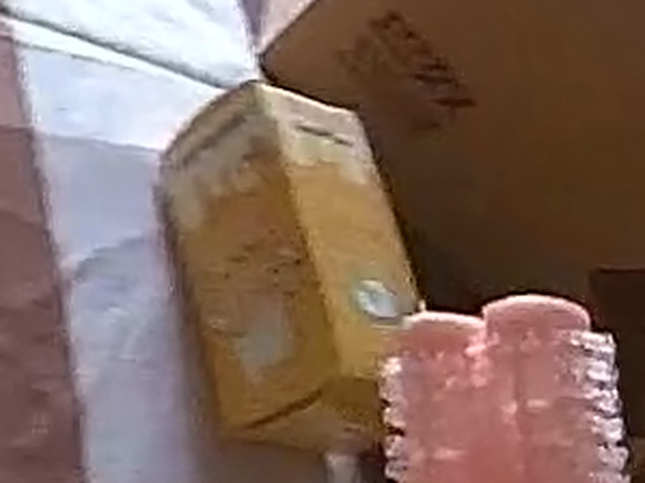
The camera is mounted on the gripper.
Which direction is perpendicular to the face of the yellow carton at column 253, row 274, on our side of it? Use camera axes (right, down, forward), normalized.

[-0.61, -0.15, -0.78]

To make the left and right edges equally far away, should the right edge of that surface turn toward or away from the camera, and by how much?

Turn it 41° away from the camera.

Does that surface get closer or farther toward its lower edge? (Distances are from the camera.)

Closer.

